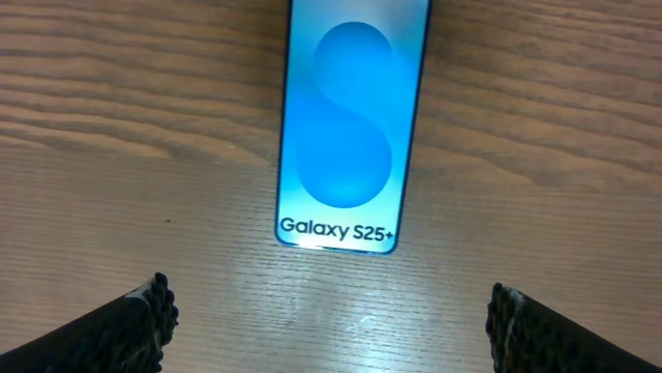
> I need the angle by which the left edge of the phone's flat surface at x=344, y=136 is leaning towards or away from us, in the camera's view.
away from us by 1 deg
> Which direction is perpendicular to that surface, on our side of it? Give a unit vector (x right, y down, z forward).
(-0.05, 0.22, -0.97)
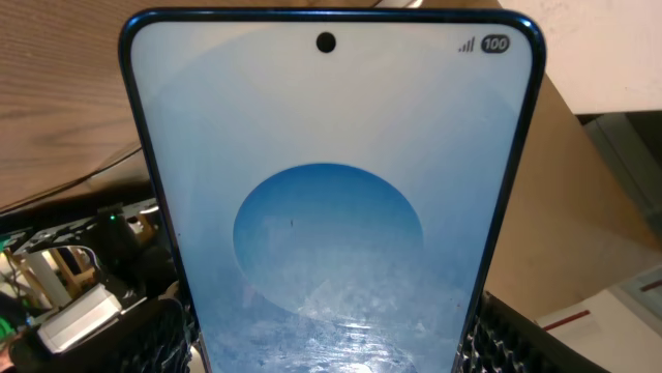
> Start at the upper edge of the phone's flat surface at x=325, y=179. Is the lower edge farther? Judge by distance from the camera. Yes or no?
yes
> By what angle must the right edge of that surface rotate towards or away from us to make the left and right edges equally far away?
turn it away from us by 4 deg
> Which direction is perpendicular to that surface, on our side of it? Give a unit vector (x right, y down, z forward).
(-0.04, 0.43, -0.90)
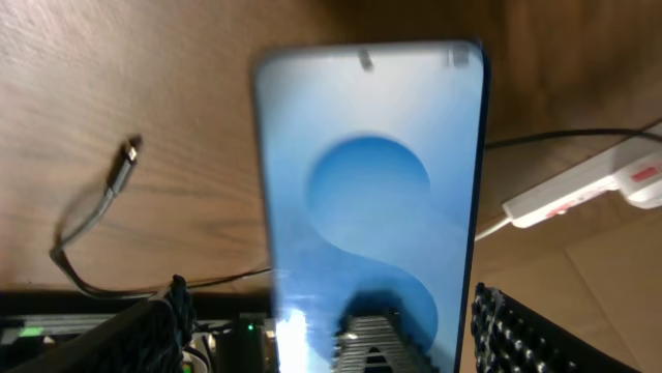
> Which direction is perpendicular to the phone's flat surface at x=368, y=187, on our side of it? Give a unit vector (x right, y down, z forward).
(-0.09, 0.32, -0.94)
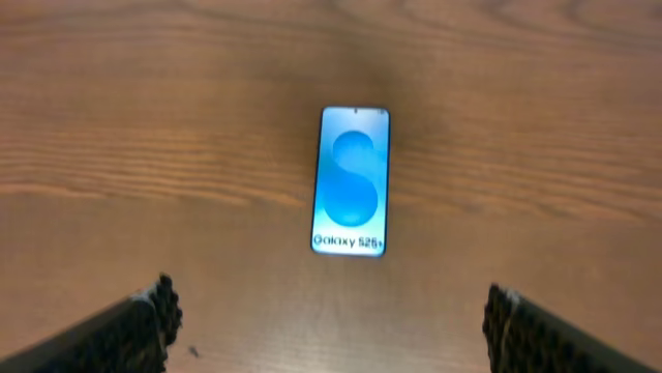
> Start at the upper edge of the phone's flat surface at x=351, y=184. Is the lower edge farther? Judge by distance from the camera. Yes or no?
no
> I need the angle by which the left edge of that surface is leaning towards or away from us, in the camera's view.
0 deg
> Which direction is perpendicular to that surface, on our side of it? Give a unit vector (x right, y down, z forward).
(-0.06, -0.20, -0.98)
